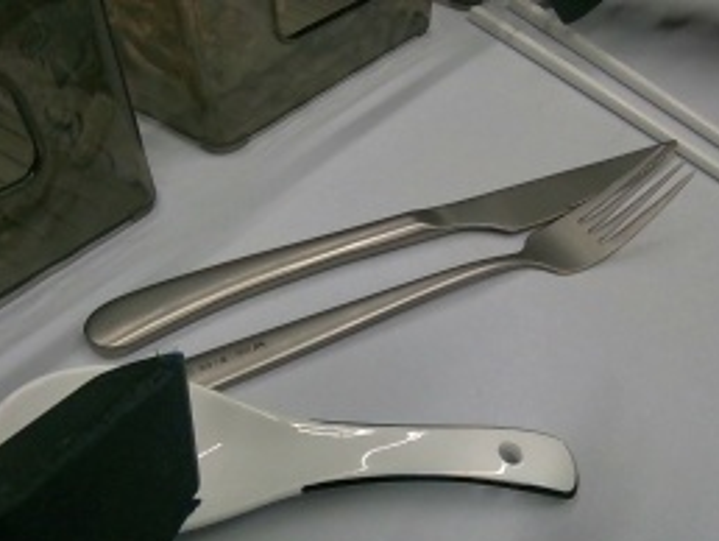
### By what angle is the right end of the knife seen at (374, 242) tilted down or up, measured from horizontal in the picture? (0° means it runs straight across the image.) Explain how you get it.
Ends: right (654, 165); left (81, 323)
Result: Up by 15 degrees

